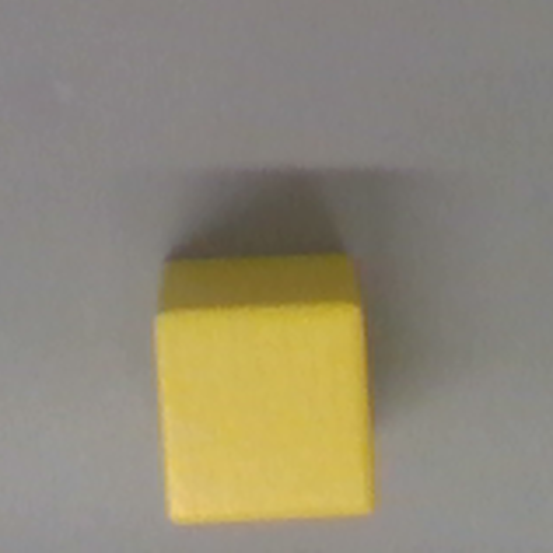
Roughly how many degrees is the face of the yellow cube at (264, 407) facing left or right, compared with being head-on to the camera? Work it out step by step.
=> Normal (right, down, forward): [0.03, 0.22, -0.97]
Result: right by 1°
